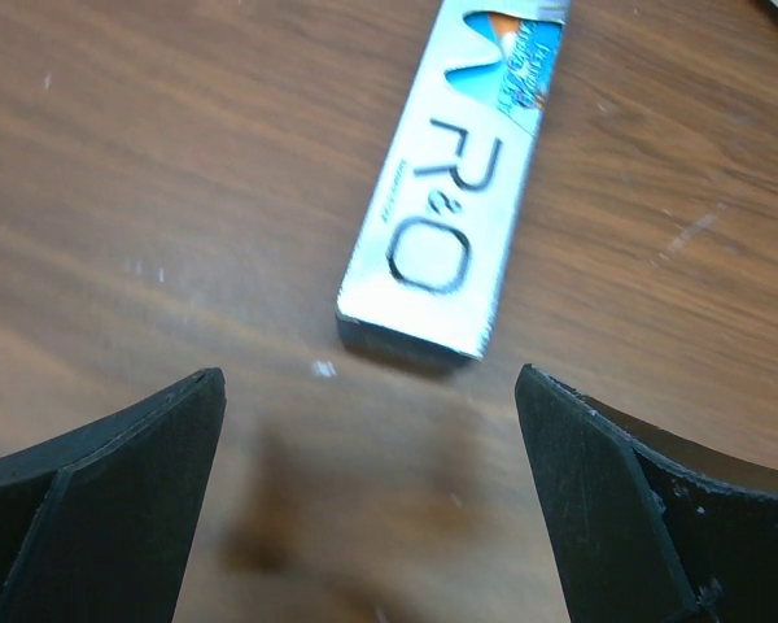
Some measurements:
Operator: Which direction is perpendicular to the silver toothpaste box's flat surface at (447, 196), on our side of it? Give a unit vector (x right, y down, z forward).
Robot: [0.06, -0.26, -0.96]
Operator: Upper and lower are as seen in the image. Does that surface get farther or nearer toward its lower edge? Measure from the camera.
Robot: Nearer
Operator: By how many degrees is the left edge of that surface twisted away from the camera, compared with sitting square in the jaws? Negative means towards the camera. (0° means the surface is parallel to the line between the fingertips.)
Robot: -2
